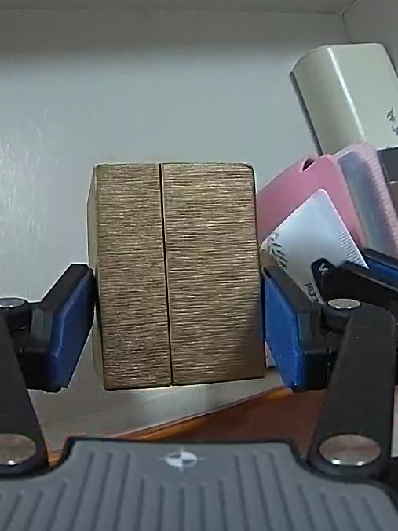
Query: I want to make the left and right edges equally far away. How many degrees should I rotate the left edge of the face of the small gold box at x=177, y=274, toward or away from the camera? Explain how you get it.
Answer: Normal (right, down, forward): (0.15, -0.07, -0.99)
Result: turn it 6° away from the camera
